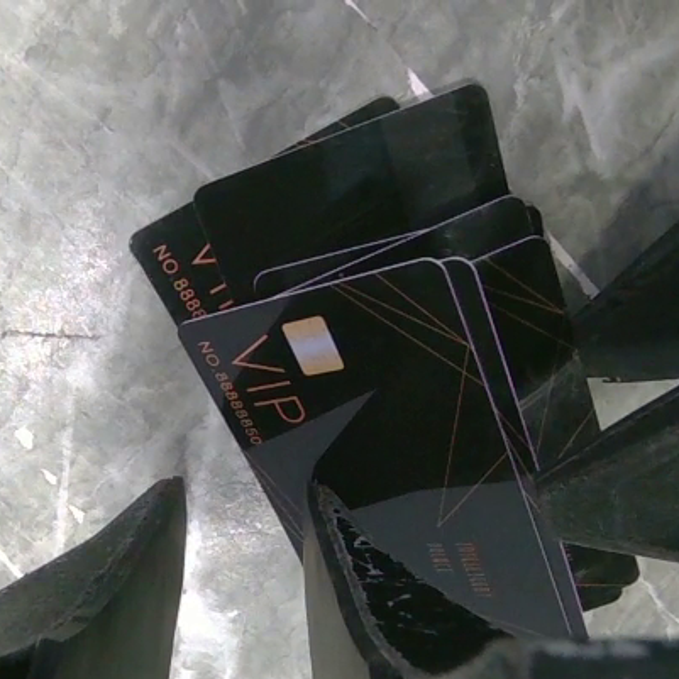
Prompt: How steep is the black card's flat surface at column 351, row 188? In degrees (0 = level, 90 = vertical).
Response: 3°

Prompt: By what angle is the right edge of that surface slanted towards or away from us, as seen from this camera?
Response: away by 6°

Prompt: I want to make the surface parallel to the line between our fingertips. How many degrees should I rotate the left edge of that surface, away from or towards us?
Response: turn it away from us by 1°

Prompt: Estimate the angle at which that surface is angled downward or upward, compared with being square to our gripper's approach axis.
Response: up by 28°

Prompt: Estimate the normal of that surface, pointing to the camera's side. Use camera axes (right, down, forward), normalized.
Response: [0.10, 0.30, -0.95]

